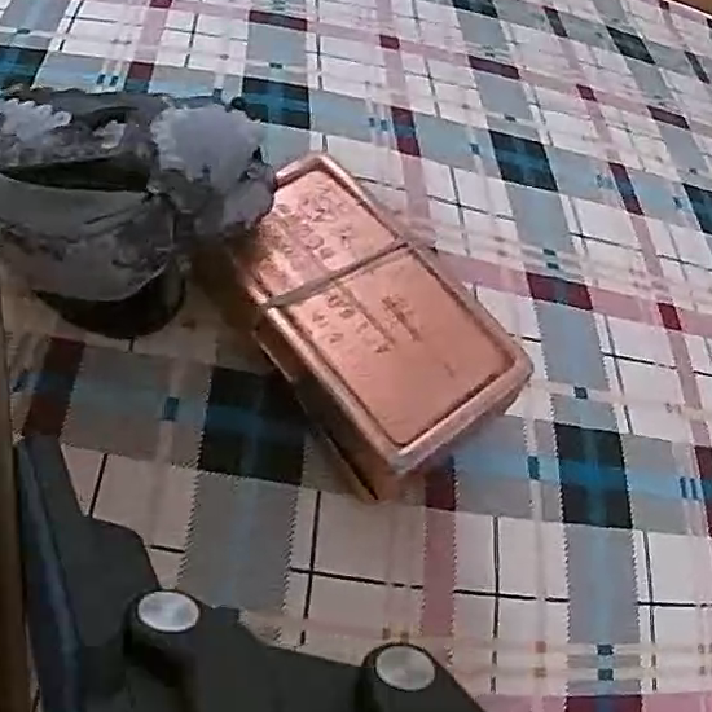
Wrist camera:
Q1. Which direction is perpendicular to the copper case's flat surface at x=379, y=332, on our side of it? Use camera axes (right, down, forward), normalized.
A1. [0.22, -0.55, -0.81]

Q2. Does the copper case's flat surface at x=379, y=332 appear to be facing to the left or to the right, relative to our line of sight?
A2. to the right

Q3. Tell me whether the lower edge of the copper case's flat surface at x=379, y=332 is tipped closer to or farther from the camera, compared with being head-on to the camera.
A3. closer to the camera

